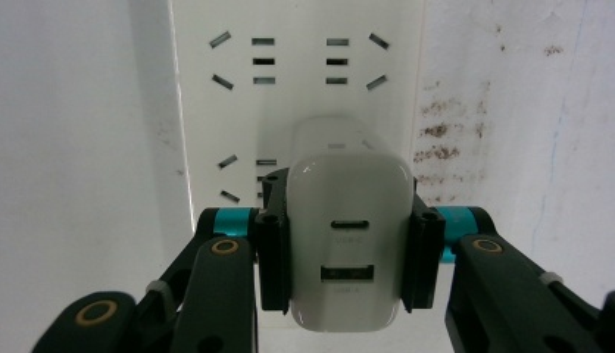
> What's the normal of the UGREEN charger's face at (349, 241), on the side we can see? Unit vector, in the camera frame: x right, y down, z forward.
(0.03, 0.28, -0.96)
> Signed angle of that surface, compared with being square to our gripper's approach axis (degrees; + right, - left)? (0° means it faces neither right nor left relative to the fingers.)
0
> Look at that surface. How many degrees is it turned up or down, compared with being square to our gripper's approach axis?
up by 1°
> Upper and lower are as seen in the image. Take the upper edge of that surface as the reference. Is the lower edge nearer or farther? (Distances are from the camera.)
farther
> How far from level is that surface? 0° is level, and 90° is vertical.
2°
